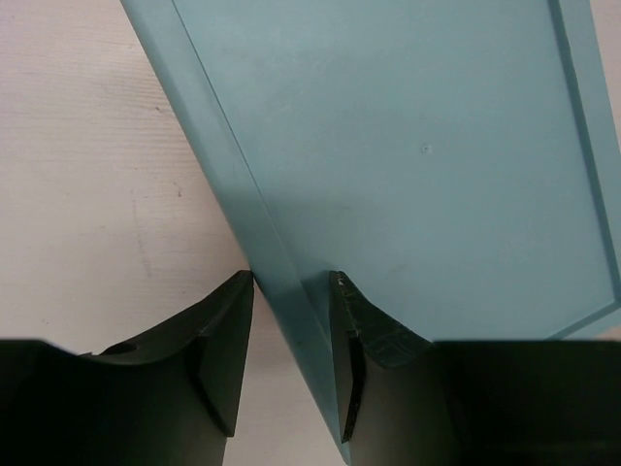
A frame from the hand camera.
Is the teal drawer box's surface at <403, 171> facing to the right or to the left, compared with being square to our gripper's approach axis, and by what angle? 15 degrees to the right
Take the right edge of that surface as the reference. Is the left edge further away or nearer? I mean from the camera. nearer
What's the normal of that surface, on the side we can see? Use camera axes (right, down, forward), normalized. [0.21, 0.17, -0.96]
